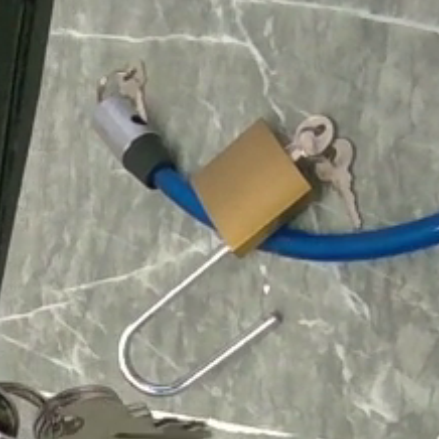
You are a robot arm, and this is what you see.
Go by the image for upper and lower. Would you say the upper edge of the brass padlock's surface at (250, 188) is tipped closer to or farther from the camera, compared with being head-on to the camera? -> Farther from the camera.
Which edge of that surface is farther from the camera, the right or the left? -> The left edge.
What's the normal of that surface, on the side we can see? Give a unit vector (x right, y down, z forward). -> (-0.52, -0.43, -0.74)
